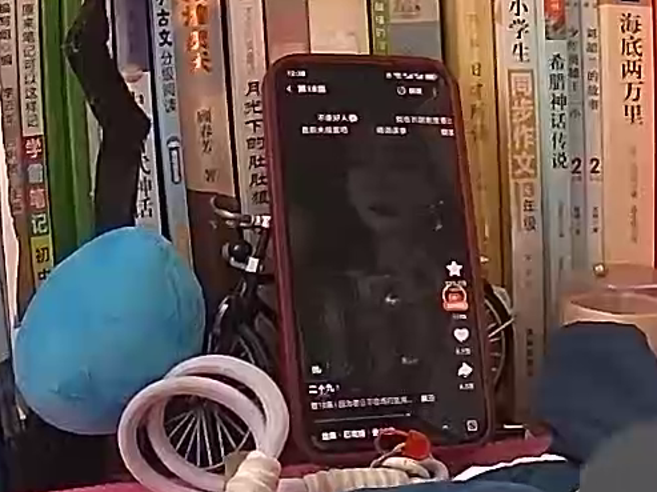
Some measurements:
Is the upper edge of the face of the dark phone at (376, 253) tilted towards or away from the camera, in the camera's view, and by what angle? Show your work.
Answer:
Normal (right, down, forward): x=0.21, y=-0.29, z=-0.93
Result: 17° away from the camera
